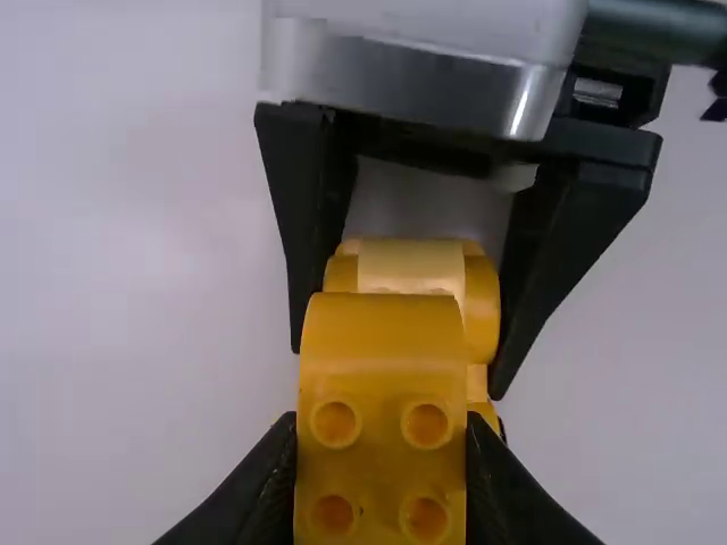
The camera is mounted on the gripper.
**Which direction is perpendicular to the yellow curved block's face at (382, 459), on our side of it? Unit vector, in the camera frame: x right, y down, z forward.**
x=-0.02, y=-0.18, z=-0.98

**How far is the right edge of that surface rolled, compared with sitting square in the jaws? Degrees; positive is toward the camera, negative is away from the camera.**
0

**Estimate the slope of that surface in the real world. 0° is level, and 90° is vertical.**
5 degrees

